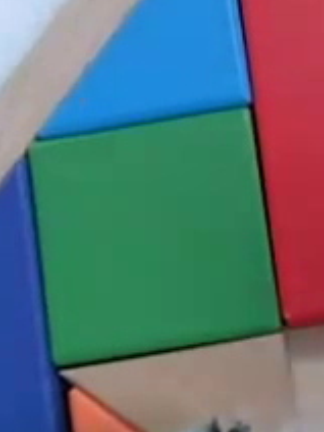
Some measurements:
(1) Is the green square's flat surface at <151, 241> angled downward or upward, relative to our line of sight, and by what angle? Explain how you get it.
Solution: Normal (right, down, forward): (-0.17, -0.18, -0.97)
Result: 9 degrees upward
